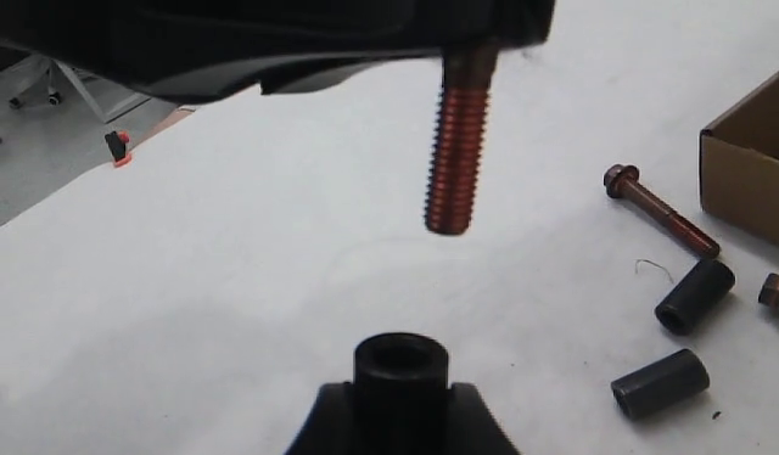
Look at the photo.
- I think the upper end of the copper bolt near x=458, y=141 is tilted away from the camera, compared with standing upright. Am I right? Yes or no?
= yes
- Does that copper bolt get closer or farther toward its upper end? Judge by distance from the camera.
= closer
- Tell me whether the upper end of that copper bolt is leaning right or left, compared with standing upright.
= right
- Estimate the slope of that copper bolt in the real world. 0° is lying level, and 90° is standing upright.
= 59 degrees
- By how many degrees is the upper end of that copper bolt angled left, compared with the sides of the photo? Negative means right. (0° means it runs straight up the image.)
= -8
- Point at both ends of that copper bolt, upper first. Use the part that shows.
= x=471, y=39 and x=446, y=235
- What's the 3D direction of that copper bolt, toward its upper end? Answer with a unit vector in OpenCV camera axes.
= (0.08, -0.93, -0.36)
